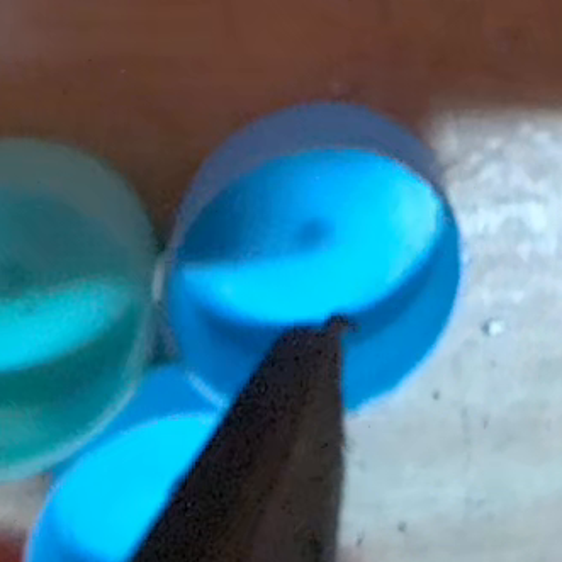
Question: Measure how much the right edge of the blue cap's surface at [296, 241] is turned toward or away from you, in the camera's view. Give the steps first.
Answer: Normal (right, down, forward): [0.00, 0.65, -0.76]
Result: 1° away.

